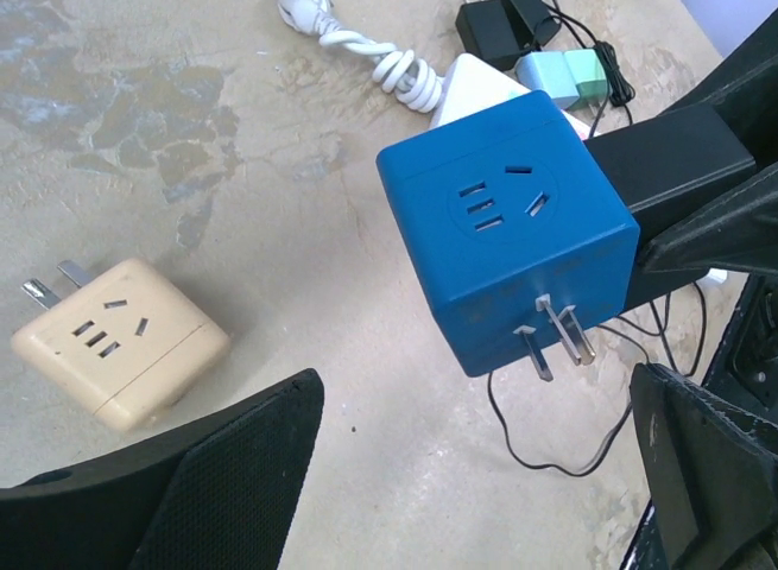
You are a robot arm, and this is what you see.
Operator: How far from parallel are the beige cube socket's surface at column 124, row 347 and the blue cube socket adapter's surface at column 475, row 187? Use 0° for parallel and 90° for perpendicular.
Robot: 36 degrees
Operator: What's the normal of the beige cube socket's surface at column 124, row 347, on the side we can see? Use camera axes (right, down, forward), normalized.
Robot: (0.30, -0.22, -0.93)
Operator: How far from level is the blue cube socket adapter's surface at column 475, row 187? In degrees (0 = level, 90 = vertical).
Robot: 36 degrees
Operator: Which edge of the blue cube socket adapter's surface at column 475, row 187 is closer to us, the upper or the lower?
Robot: lower
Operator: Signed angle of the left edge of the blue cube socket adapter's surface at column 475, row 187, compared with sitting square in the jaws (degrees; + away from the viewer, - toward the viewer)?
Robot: 4
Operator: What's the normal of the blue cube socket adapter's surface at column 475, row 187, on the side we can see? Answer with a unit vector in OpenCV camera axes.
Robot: (-0.27, -0.46, -0.85)
